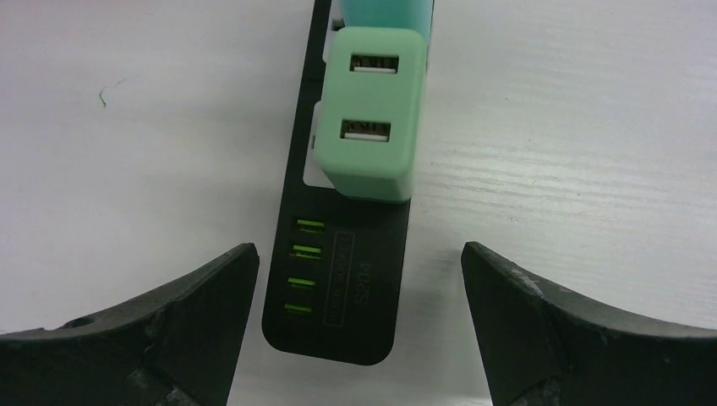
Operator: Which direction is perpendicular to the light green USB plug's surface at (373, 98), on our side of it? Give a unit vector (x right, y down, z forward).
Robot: (-0.12, -0.13, -0.98)
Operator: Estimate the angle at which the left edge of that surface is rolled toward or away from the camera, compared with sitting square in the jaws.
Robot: 6 degrees away from the camera.
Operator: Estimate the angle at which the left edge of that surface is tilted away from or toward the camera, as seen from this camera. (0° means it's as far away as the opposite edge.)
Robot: 5 degrees away from the camera.
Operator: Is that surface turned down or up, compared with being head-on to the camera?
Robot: Up.
